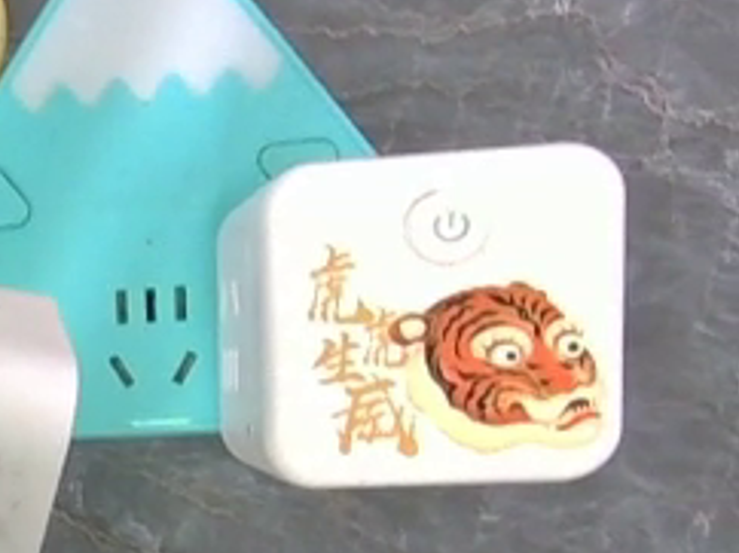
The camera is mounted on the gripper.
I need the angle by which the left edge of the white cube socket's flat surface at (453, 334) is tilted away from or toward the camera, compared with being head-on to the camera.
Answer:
17 deg toward the camera
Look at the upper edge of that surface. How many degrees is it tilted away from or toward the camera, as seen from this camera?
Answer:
1 deg away from the camera
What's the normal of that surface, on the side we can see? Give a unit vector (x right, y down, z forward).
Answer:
[0.24, -0.07, -0.97]
